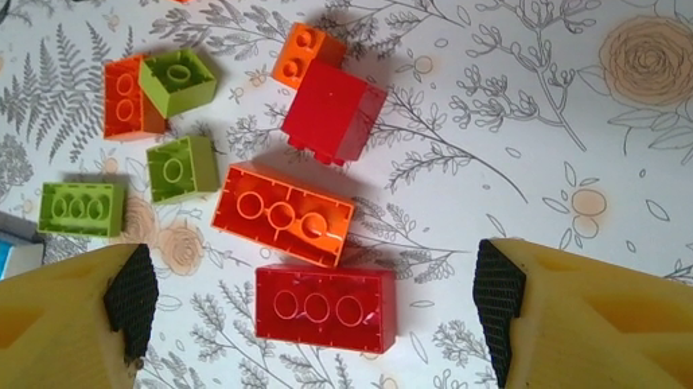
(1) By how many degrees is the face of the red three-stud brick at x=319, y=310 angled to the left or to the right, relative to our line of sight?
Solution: 25 degrees to the left
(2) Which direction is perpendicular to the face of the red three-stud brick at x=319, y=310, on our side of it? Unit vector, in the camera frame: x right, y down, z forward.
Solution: [-0.37, 0.00, -0.93]
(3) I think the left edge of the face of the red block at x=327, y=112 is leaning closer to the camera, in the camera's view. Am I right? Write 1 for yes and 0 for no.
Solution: 0
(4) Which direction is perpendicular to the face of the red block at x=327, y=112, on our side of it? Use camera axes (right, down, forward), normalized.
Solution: [-0.38, 0.01, -0.92]
